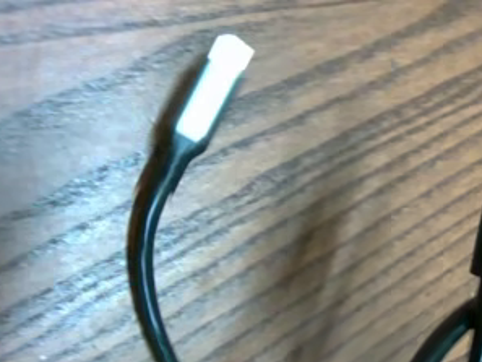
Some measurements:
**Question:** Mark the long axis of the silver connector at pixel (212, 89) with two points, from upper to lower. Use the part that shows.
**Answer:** (237, 37) and (188, 139)

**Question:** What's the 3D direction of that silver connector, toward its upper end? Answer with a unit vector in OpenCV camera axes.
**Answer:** x=0.40, y=-0.87, z=0.30

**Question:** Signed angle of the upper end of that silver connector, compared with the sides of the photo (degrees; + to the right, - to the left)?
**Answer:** 26

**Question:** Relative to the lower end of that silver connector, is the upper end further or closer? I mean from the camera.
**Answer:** Further.

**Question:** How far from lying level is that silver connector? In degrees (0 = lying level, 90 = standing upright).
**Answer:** 1 deg.

